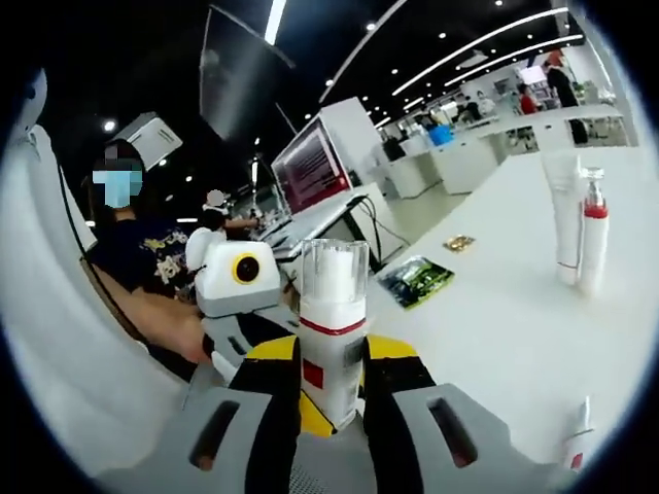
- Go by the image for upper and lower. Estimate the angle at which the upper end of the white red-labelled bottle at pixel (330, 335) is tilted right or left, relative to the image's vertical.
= 1 degree right
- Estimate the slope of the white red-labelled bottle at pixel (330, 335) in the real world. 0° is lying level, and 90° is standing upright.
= 57 degrees
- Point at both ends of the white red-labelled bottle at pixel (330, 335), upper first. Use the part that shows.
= (332, 240) and (329, 429)
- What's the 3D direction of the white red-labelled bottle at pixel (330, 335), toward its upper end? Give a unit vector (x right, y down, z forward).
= (0.01, -1.00, -0.05)
